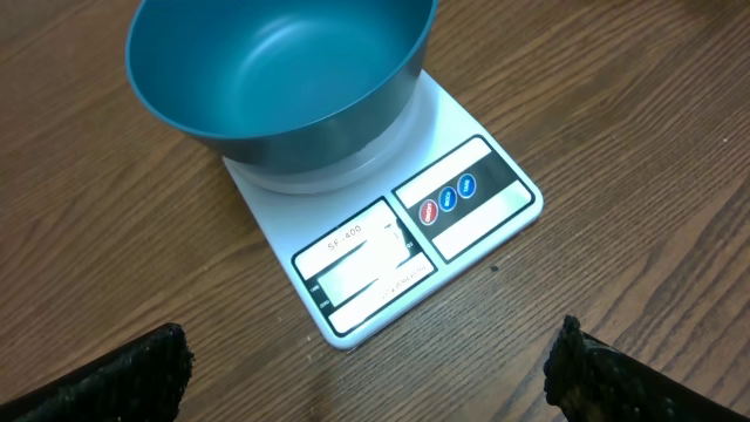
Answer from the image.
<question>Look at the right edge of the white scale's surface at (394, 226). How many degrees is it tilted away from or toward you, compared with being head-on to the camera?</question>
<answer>toward me by 2°</answer>
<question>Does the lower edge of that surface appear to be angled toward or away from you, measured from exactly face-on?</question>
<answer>toward me</answer>
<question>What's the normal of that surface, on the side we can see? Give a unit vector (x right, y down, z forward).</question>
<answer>(-0.09, -0.33, -0.94)</answer>
